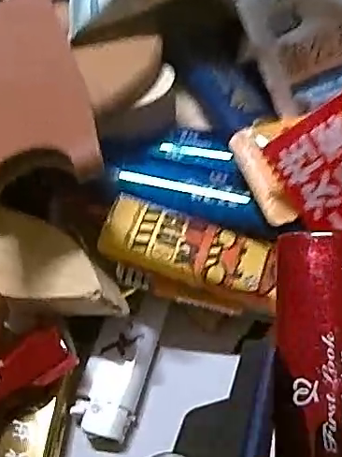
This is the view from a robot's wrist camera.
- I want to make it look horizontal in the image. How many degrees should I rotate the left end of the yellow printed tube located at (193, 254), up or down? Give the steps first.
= Ends: left (105, 220); right (283, 288)
Result: Turn it down by 21 degrees.
